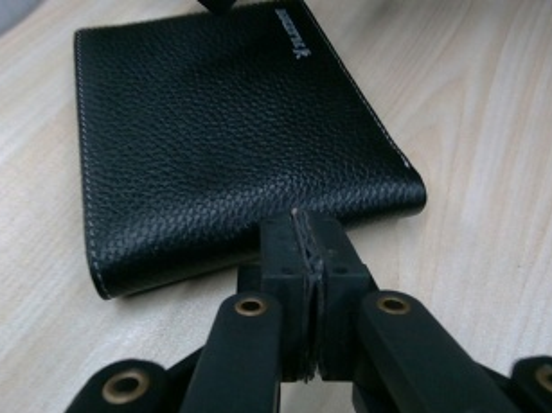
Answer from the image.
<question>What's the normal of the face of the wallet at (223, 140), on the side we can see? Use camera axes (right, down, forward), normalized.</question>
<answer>[0.03, -0.52, -0.85]</answer>
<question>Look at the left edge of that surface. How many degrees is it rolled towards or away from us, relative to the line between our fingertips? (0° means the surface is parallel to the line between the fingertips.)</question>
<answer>0 degrees</answer>
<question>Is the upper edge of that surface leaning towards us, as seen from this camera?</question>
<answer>no</answer>
